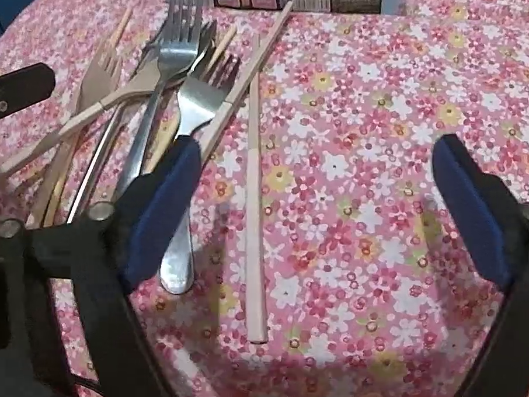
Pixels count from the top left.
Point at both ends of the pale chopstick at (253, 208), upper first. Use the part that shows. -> (255, 71) and (258, 343)
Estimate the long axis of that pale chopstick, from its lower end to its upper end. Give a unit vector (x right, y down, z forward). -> (-0.01, -0.92, 0.40)
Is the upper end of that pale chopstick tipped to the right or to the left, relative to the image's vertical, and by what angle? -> 1 degree to the left.
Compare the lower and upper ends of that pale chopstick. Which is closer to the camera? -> The lower end.
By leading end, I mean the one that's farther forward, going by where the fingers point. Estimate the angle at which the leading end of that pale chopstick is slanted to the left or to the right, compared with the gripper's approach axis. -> 6 degrees to the left.
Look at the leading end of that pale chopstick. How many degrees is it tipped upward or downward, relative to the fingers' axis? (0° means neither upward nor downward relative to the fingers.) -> 28 degrees upward.
